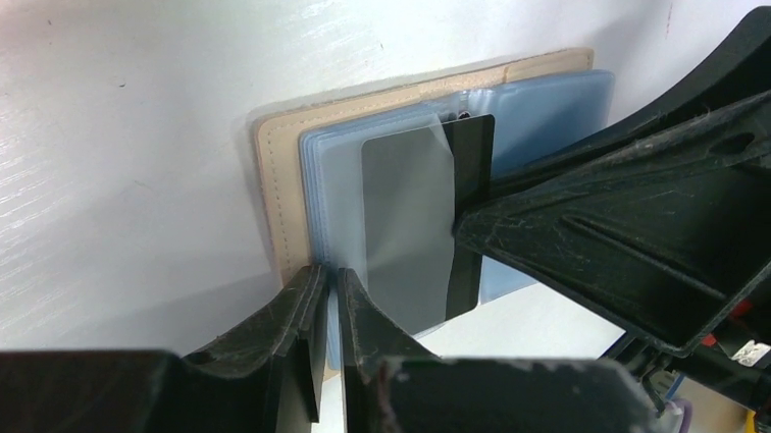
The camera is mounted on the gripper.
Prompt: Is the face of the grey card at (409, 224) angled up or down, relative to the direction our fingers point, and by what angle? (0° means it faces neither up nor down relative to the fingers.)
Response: 28 degrees up

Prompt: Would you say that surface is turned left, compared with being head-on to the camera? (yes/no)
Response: no

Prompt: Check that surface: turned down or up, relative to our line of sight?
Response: down

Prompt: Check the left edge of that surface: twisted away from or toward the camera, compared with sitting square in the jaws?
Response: toward the camera

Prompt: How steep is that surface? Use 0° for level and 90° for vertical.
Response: 5 degrees

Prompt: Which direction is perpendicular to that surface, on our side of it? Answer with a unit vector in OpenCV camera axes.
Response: (0.53, 0.33, -0.78)

